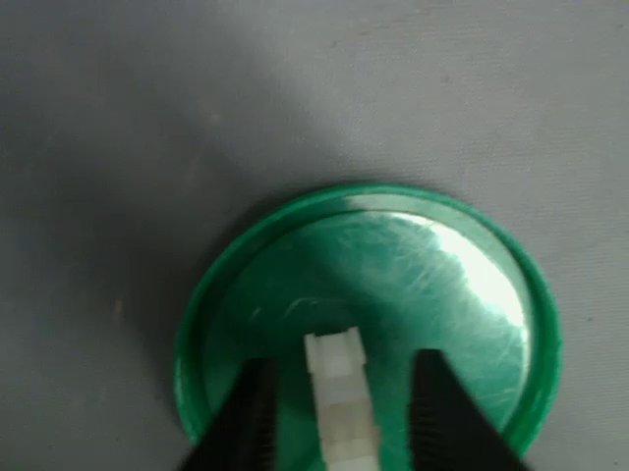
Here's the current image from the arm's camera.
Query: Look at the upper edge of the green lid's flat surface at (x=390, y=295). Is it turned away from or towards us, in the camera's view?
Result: Towards us
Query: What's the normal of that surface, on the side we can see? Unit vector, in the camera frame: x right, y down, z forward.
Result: [0.02, 0.29, -0.96]
